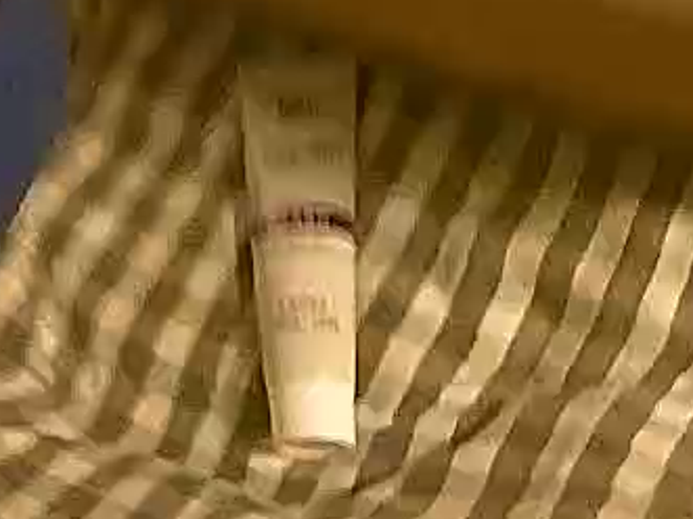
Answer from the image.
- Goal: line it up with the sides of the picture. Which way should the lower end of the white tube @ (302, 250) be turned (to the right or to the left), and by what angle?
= turn it left by 3 degrees
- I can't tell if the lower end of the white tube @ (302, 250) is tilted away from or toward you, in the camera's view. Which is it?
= toward
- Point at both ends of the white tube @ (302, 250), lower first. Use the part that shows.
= (313, 449) and (296, 49)
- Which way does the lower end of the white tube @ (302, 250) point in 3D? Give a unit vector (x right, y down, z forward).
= [0.04, 0.88, -0.47]
